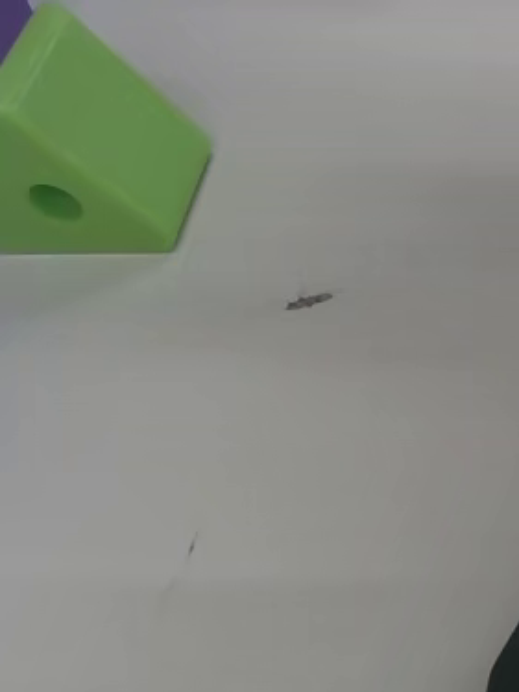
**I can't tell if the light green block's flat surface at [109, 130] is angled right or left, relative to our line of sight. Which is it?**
Right.

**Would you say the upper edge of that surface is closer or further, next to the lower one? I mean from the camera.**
Further.

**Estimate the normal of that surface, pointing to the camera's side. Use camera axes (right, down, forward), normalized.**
(0.66, -0.32, -0.68)

